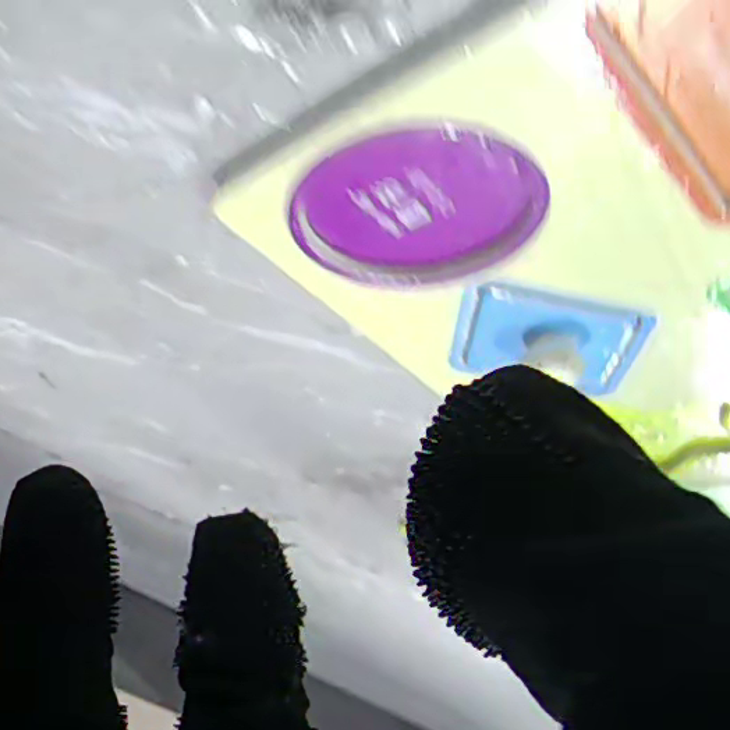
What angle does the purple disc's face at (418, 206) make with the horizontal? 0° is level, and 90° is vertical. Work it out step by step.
Normal (right, down, forward): x=-0.10, y=0.85, z=-0.52
Up: x=-0.12, y=0.85, z=-0.50
Result: 2°.
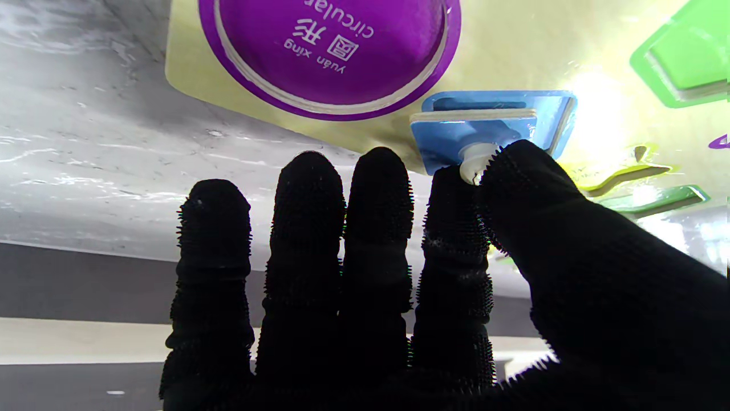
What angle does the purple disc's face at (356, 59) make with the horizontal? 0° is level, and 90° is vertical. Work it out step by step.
Normal (right, down, forward): x=-0.01, y=0.94, z=-0.35
Up: x=-0.03, y=0.93, z=-0.35
Result: 1°.
